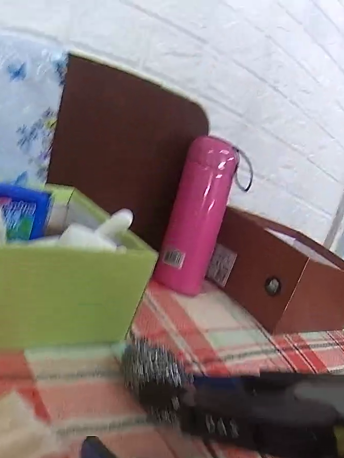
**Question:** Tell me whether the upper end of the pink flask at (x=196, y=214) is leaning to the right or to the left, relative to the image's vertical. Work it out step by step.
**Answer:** Ends: upper (x=215, y=137); lower (x=173, y=290)
Result: right

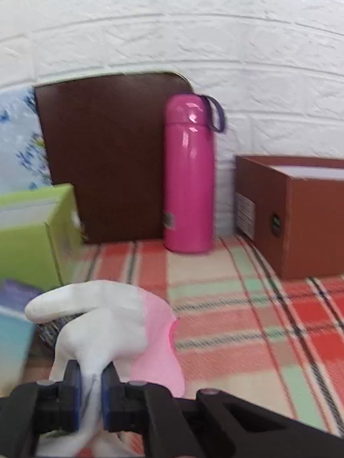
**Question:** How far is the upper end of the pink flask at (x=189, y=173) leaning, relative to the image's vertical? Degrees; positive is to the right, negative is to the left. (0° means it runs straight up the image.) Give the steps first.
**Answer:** Ends: upper (x=191, y=93); lower (x=184, y=253)
Result: 2

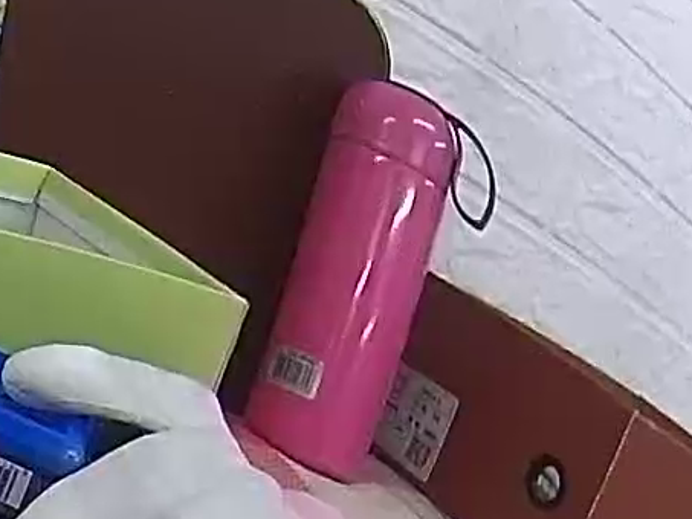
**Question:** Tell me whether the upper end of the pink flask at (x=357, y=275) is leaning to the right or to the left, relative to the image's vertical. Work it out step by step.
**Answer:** Ends: upper (x=402, y=86); lower (x=298, y=462)
Result: right

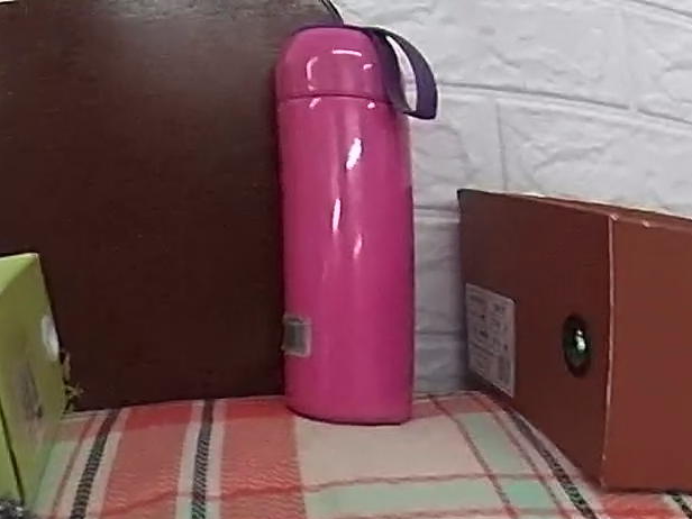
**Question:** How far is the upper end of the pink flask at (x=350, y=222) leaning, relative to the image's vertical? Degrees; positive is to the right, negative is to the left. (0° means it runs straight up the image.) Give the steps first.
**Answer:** Ends: upper (x=345, y=25); lower (x=341, y=422)
Result: 1

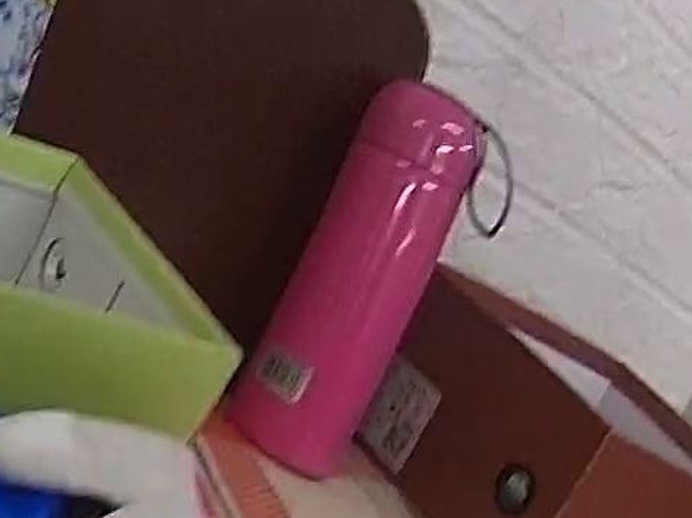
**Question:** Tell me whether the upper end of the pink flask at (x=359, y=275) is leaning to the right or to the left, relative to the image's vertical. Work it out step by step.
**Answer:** Ends: upper (x=441, y=92); lower (x=264, y=453)
Result: right

